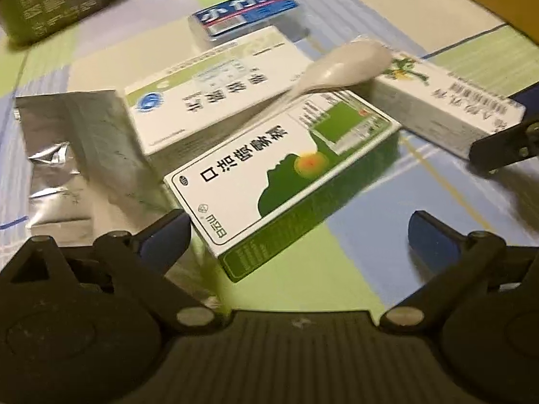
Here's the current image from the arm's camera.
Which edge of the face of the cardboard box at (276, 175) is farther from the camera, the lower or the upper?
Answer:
the upper edge
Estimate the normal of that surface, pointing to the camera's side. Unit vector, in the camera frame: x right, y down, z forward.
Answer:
[-0.10, -0.50, -0.86]
